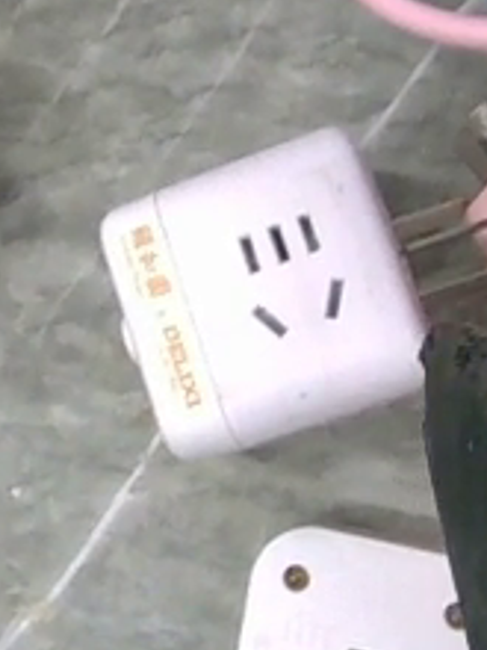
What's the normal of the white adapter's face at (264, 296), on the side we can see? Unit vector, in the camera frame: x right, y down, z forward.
[-0.18, -0.07, -0.98]

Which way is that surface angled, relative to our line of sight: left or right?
left

